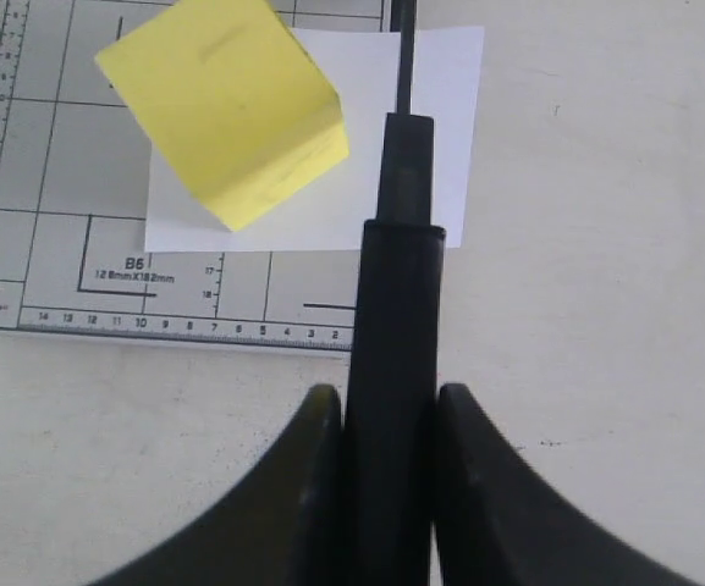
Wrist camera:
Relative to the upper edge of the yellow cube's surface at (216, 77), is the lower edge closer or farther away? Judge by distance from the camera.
closer

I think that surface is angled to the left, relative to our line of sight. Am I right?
yep

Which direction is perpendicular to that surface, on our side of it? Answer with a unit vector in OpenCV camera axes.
(-0.07, -0.08, -0.99)

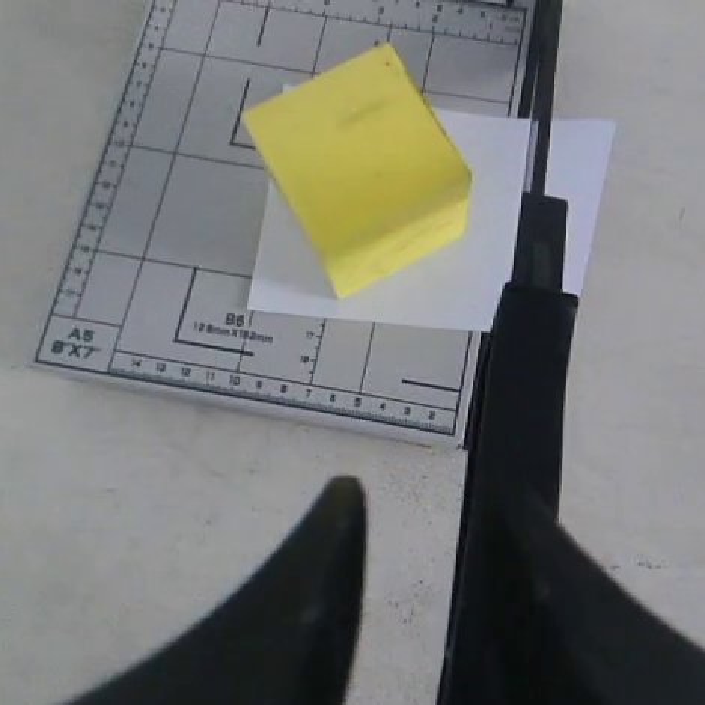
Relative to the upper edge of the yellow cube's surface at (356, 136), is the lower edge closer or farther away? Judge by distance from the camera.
closer

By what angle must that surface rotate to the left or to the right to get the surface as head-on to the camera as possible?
turn it to the right by 7 degrees

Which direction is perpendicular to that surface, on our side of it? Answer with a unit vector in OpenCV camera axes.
(-0.11, -0.20, -0.97)

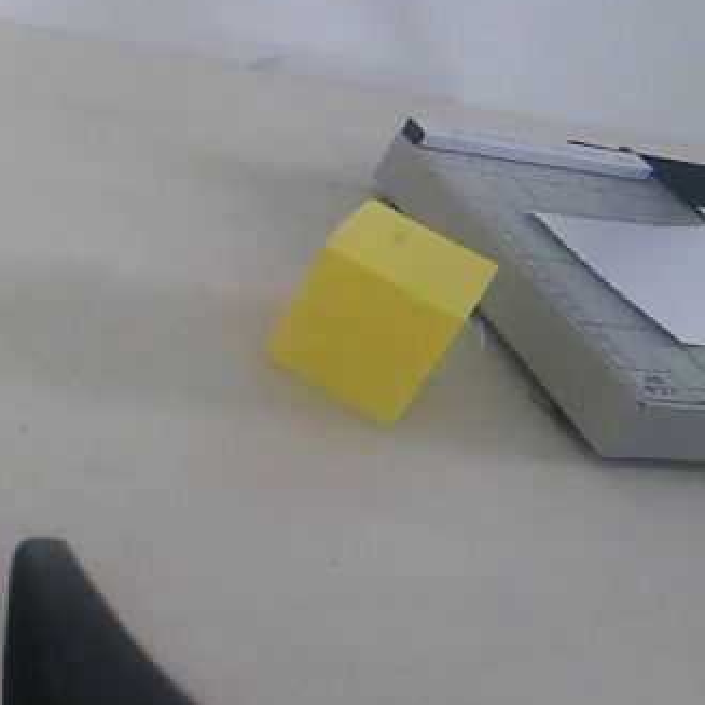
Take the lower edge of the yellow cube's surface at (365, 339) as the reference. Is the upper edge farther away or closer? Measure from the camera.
closer

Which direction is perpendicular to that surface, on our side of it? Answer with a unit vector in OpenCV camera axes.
(-0.26, 0.44, -0.86)

